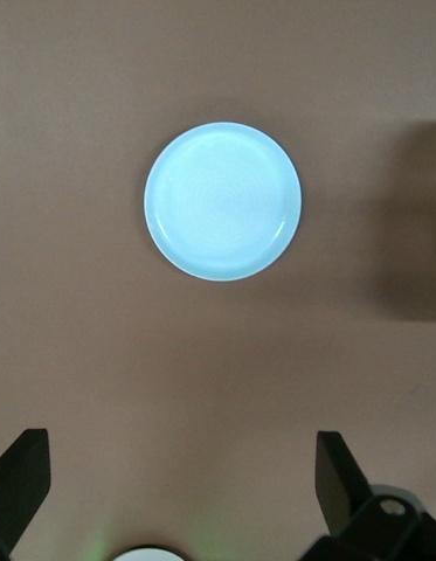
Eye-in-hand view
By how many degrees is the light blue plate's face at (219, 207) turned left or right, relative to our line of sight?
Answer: 4 degrees right.
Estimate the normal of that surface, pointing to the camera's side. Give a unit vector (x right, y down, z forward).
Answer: [0.07, 0.27, -0.96]
